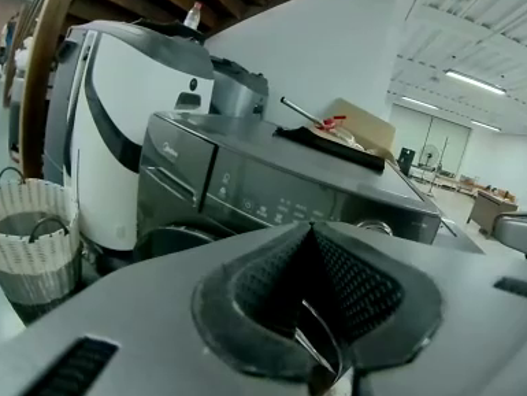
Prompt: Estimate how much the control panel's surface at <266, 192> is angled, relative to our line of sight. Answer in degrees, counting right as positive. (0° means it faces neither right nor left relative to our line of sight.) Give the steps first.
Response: Normal (right, down, forward): x=-0.38, y=0.25, z=-0.89
Result: -22

